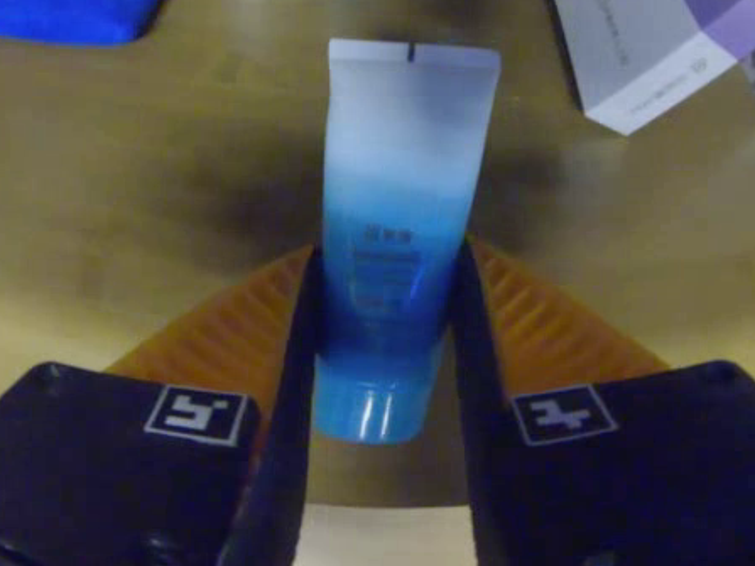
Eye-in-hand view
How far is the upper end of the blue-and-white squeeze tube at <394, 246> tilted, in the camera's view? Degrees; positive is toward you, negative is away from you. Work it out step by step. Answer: Ends: upper <417, 42>; lower <369, 445>
Axis, lower to upper (right, down, forward): x=0.08, y=-0.88, z=-0.48
Result: 29
